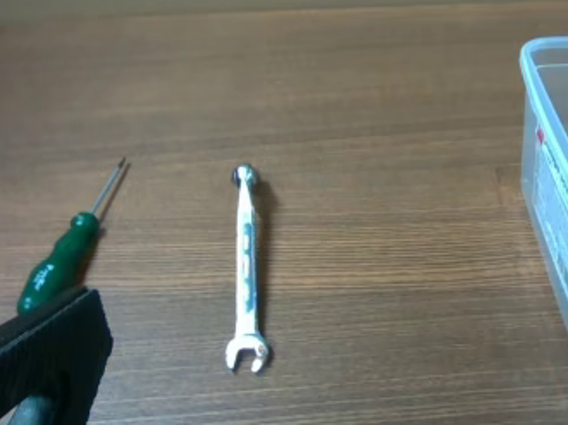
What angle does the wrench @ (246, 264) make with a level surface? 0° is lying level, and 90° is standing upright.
10 degrees.
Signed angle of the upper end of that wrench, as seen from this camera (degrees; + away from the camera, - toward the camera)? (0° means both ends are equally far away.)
34
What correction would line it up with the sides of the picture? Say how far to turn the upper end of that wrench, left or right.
0 degrees.
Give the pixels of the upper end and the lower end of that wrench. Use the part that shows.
(245, 164) and (247, 373)
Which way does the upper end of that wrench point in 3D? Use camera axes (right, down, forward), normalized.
x=-0.06, y=-0.79, z=0.61
